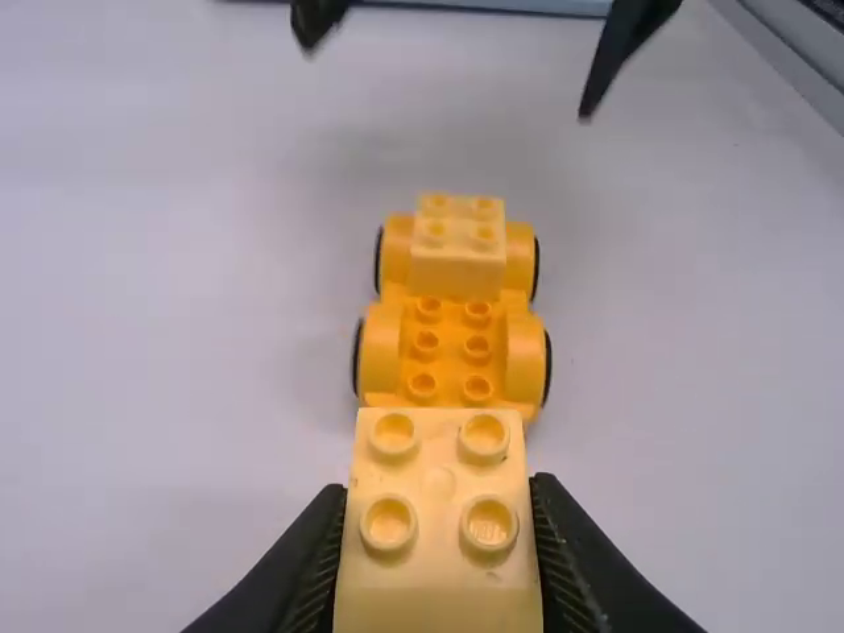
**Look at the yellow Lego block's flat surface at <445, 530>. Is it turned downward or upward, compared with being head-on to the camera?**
Up.

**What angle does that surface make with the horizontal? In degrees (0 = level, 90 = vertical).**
3°.

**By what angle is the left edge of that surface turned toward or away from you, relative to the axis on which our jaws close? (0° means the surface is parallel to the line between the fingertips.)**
0°.

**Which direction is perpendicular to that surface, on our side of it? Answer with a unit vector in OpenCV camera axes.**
[-0.02, -0.66, -0.75]

